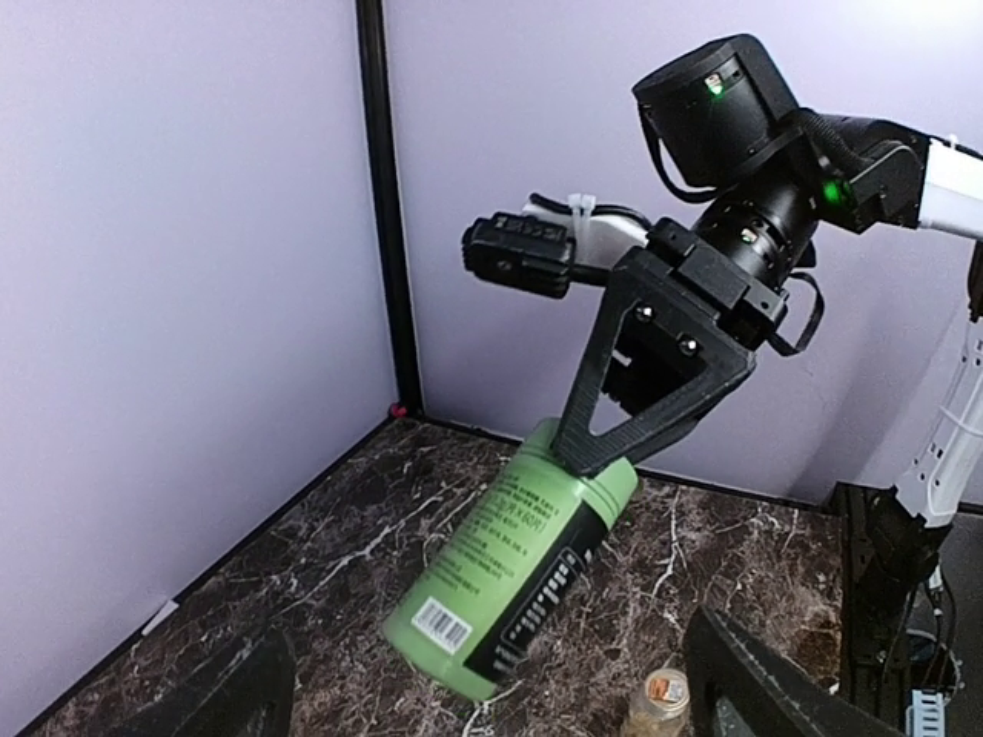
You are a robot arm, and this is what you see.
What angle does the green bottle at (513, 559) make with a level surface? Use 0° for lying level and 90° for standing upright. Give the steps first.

Ends: upper (591, 437); lower (430, 677)
Axis, lower to upper (right, down, forward): [0.55, -0.76, 0.34]
Up: [-0.05, -0.89, -0.46]
Result: 29 degrees

